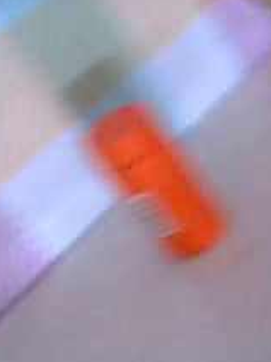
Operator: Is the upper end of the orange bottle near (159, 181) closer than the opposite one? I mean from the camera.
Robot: yes
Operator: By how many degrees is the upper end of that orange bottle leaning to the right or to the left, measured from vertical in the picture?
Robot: left by 37°
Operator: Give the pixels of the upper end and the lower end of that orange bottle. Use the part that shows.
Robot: (107, 112) and (209, 247)
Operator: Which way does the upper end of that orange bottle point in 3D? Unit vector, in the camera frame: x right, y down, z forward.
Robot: (-0.54, -0.72, -0.43)
